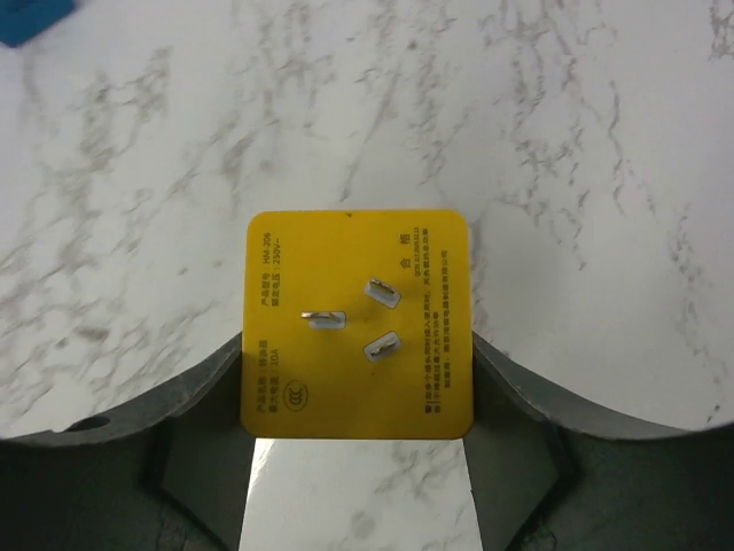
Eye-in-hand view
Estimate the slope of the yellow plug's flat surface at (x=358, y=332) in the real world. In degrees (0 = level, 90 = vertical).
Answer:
9 degrees
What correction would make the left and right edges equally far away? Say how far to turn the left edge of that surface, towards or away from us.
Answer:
Turn it 4 degrees towards us
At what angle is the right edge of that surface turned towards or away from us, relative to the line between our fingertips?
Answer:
3 degrees towards us
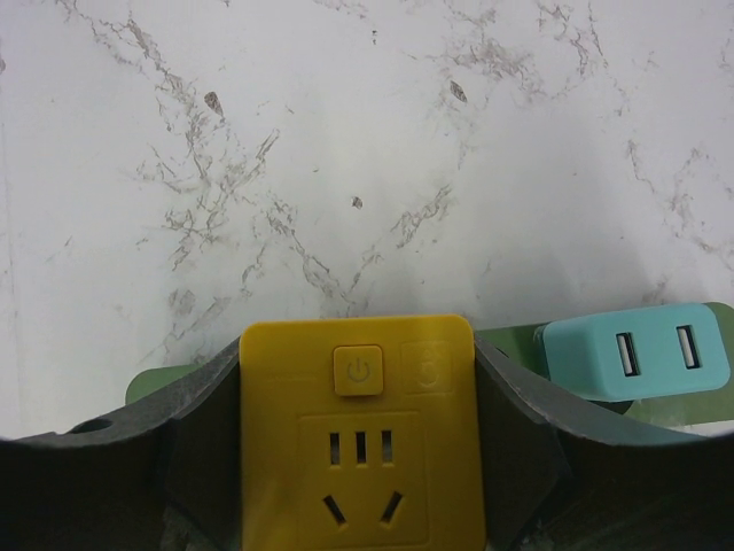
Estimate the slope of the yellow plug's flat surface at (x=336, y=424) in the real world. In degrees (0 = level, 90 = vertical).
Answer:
4 degrees
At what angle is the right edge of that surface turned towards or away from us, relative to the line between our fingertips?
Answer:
2 degrees away from us
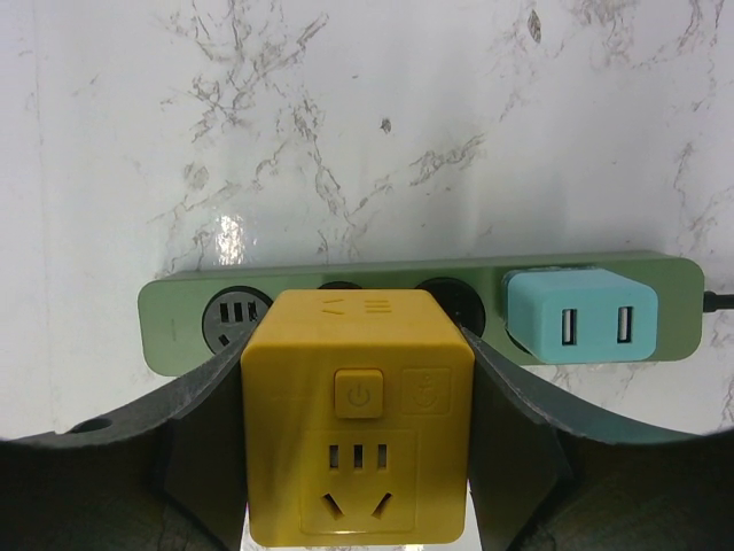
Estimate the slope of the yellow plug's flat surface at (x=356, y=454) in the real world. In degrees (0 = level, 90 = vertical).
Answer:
7 degrees
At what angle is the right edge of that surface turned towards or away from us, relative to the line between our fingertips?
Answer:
3 degrees away from us
